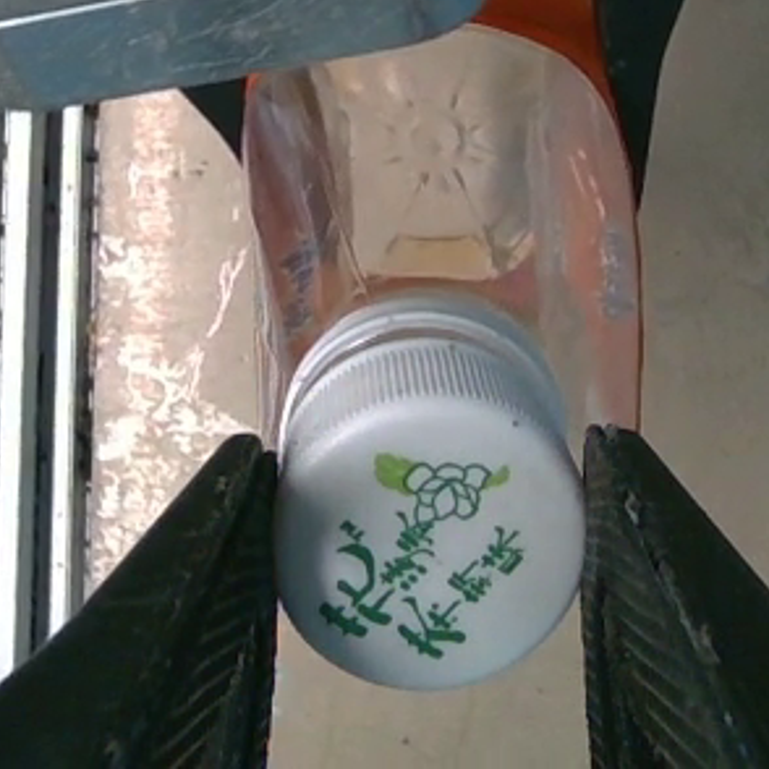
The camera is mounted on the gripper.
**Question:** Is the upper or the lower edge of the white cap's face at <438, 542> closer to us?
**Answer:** Upper

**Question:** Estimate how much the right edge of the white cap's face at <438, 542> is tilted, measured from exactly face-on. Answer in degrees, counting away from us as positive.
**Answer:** 0

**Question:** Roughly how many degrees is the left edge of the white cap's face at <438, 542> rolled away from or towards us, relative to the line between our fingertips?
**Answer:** 0 degrees

